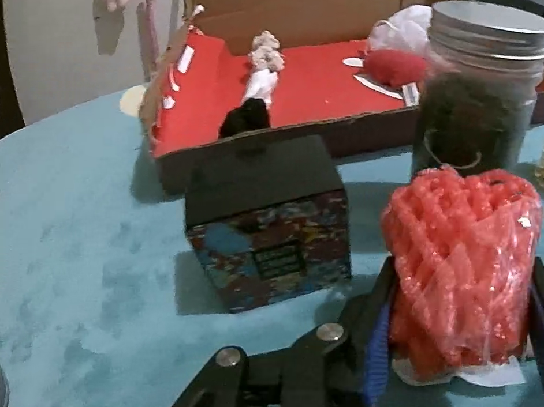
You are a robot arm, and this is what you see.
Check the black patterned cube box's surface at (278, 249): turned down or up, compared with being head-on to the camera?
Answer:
down
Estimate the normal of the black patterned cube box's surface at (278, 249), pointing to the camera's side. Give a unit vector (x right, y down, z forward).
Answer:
[0.16, 0.66, -0.73]
